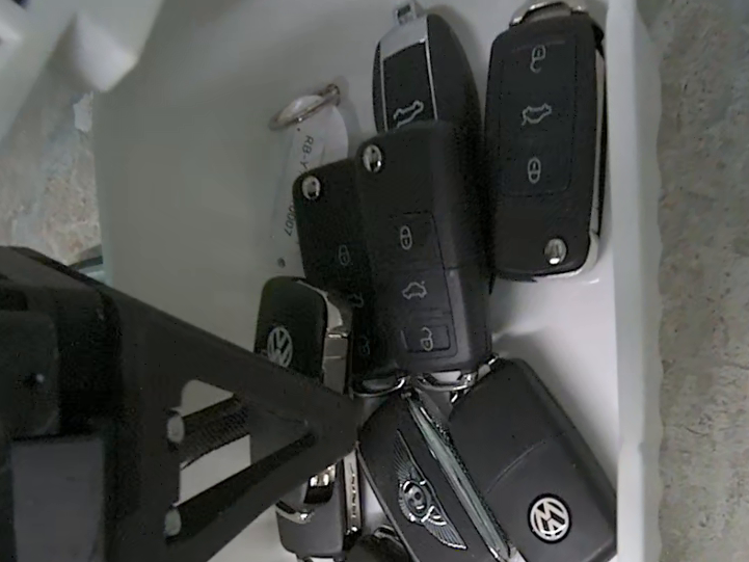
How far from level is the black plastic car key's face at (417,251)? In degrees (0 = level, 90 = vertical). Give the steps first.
Normal (right, down, forward): [-0.56, -0.03, -0.83]
Up: [-0.56, -0.15, -0.82]
Result: 7 degrees

